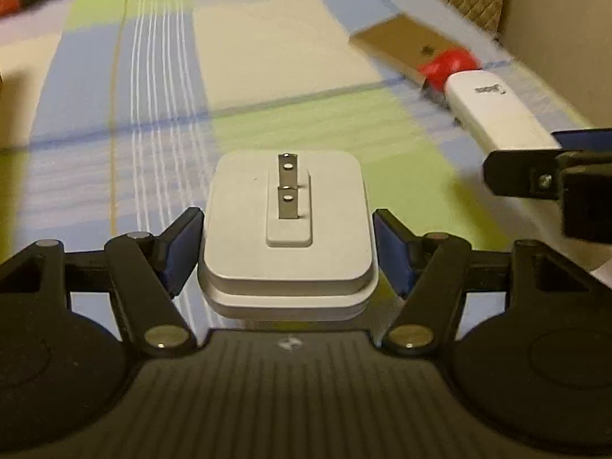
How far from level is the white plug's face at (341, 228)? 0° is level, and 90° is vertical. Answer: 3°
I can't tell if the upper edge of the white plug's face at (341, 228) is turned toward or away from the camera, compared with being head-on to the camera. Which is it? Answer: away from the camera
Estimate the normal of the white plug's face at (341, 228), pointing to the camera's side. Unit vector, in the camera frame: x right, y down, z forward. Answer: (0.02, -0.53, -0.85)
